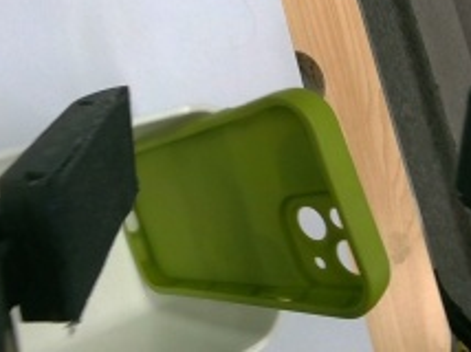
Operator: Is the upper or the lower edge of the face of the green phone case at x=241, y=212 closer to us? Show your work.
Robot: Normal (right, down, forward): x=-0.69, y=0.39, z=-0.61
Result: the upper edge
